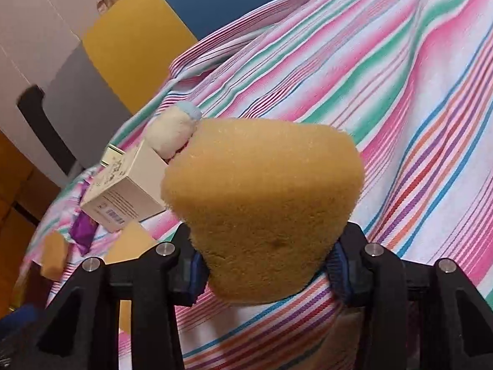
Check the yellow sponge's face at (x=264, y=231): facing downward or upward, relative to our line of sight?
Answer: downward
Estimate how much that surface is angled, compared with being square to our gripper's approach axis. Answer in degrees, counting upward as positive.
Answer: -17
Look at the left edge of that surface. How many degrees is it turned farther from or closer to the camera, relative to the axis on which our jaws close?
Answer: closer to the camera by 5°
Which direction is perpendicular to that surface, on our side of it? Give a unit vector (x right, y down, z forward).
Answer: [0.03, 0.69, -0.72]
